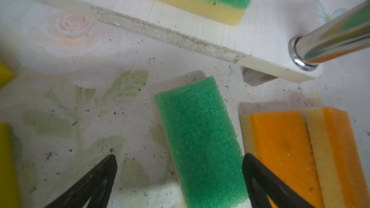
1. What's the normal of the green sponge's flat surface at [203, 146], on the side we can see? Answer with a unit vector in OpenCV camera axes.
[0.21, -0.13, -0.97]
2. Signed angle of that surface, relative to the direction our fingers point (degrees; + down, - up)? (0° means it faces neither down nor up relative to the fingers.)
-40
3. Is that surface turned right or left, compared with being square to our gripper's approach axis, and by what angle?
Right by 12°.
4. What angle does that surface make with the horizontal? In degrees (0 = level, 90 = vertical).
1°.
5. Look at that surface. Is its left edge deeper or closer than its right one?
Closer.
